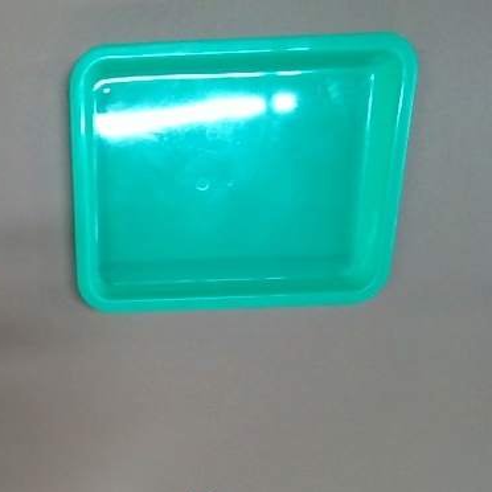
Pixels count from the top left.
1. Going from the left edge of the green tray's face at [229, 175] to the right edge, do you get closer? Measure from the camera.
No
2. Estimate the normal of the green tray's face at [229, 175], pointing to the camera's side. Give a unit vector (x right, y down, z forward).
(0.30, 0.15, -0.94)
